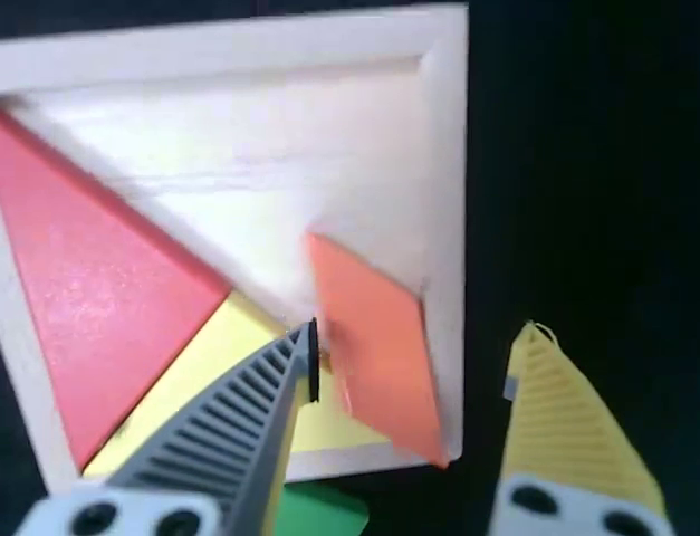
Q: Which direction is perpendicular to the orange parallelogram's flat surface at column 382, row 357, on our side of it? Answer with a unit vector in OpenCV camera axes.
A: [0.05, 0.28, -0.96]
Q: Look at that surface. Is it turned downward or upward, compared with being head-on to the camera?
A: Downward.
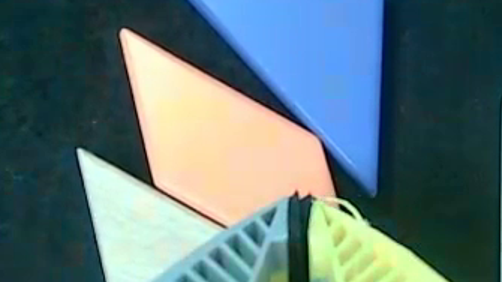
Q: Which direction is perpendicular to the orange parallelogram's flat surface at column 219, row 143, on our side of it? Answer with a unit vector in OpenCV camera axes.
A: [-0.11, -0.10, -0.99]
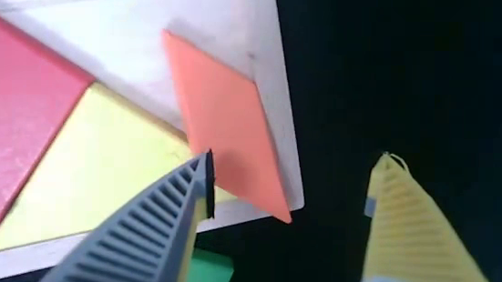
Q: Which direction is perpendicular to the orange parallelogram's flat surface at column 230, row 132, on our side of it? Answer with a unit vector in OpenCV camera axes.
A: [0.09, 0.26, -0.96]
